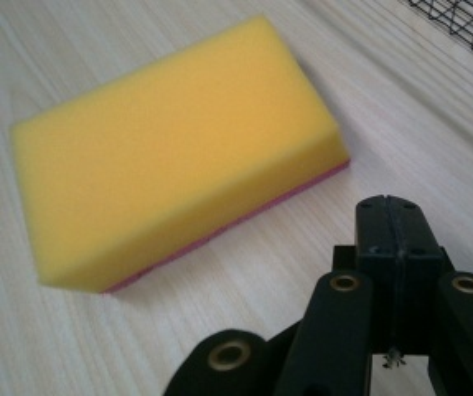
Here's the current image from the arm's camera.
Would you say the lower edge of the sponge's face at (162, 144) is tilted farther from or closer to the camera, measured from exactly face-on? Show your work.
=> Normal (right, down, forward): [-0.37, -0.37, -0.85]
Result: closer to the camera
